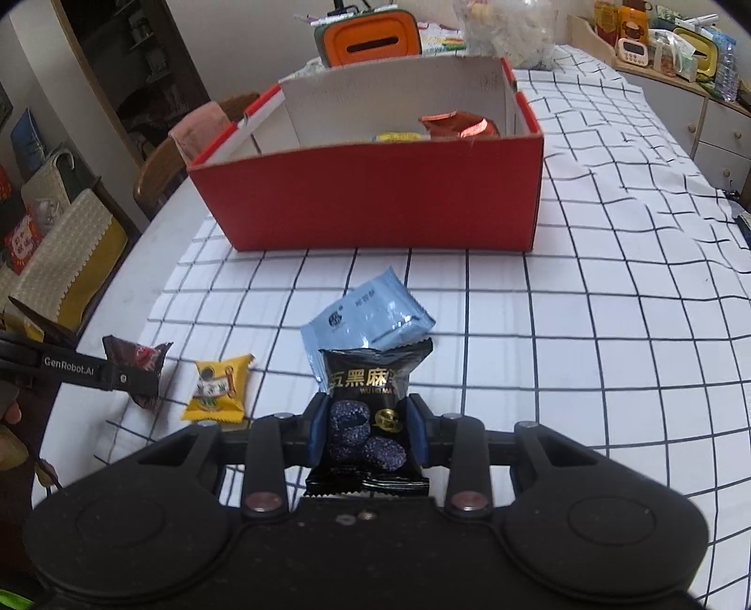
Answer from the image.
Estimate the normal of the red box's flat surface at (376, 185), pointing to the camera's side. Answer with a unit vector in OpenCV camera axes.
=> (-0.19, 0.85, -0.48)
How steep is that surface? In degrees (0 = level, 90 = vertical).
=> 86 degrees.
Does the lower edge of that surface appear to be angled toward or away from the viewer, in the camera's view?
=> Away.
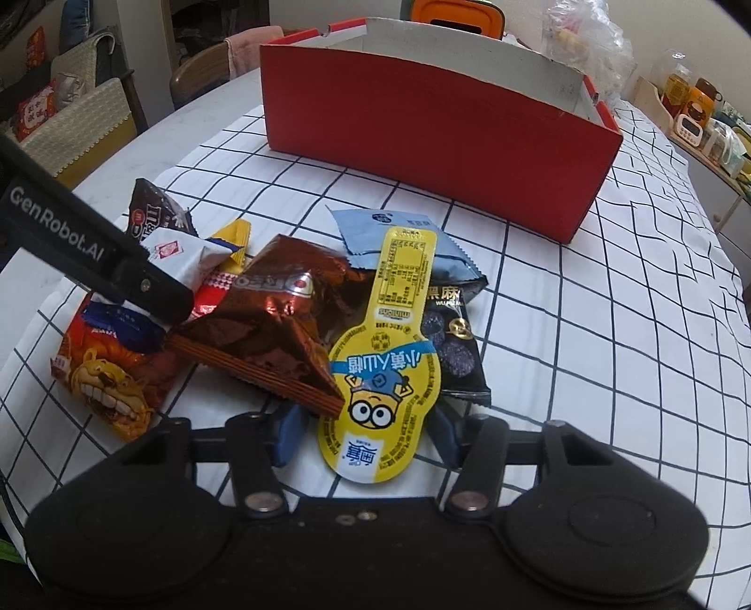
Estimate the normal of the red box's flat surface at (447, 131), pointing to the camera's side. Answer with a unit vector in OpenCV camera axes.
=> (-0.41, 0.77, -0.49)
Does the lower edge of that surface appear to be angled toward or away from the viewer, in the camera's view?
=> Away.
